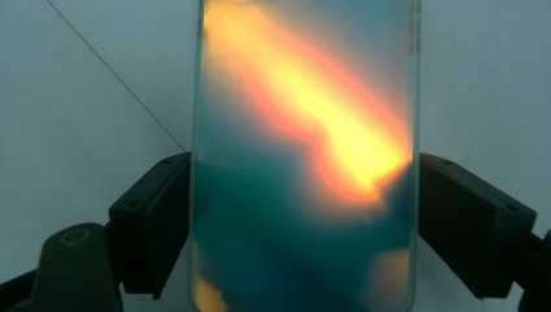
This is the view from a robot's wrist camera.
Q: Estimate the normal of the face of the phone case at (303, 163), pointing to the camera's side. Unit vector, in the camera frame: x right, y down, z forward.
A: x=-0.02, y=-0.08, z=-1.00
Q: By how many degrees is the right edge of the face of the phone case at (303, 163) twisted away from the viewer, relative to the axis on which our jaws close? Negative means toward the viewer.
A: -2
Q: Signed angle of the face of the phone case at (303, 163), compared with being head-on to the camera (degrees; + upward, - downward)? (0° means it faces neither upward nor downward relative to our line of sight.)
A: 3
